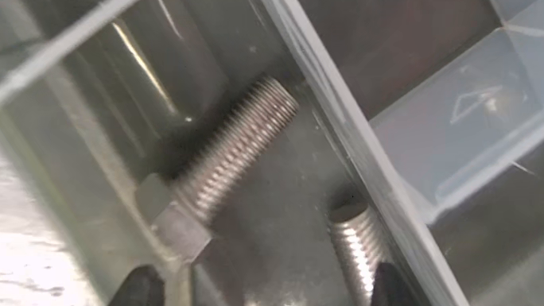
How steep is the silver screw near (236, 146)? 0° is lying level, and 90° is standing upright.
10°
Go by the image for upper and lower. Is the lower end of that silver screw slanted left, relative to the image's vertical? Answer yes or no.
yes
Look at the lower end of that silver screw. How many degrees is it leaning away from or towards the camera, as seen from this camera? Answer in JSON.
{"direction": "none", "degrees": 0}
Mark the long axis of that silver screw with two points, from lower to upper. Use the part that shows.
(188, 211) and (282, 86)
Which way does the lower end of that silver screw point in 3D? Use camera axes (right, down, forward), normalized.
x=-0.63, y=0.78, z=-0.02
